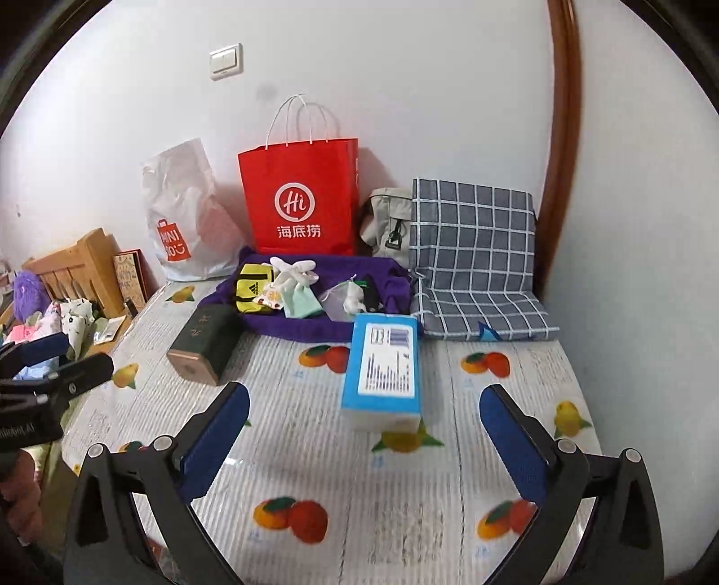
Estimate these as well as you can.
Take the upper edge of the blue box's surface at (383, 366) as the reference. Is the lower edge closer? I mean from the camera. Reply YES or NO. YES
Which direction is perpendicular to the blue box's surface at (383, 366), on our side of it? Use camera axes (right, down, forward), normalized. x=-0.02, y=-0.79, z=-0.61
